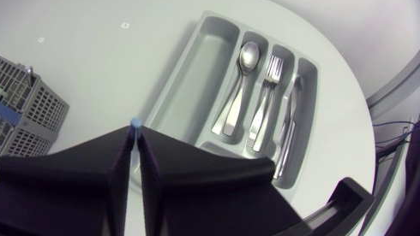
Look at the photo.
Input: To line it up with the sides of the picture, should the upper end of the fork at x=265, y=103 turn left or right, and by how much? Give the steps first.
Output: Ends: upper x=276, y=56; lower x=249, y=149
Result: turn it 16° left
